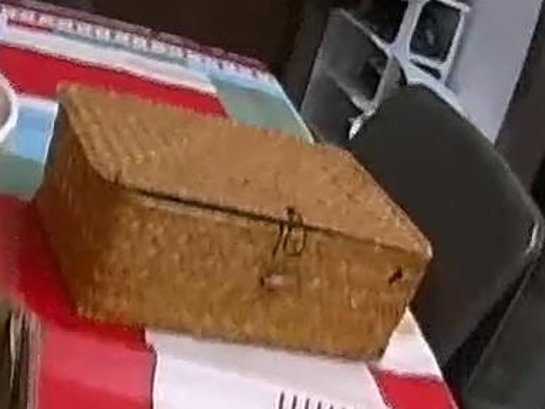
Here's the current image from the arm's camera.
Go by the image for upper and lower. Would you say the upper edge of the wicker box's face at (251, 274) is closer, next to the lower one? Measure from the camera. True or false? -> True.
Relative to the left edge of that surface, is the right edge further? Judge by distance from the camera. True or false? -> True.
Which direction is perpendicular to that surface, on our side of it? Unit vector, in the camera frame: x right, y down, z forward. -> [0.38, 0.46, -0.80]
